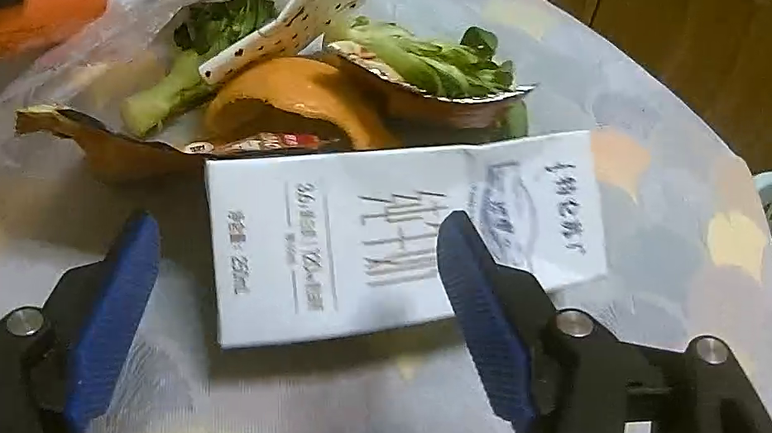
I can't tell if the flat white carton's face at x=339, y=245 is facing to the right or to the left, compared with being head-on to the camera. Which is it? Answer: right
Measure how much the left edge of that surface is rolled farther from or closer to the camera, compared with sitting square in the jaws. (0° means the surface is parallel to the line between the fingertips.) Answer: 10° closer
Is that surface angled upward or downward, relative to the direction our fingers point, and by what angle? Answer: 31° up
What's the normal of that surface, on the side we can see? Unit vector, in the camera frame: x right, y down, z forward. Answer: [0.34, -0.05, -0.94]
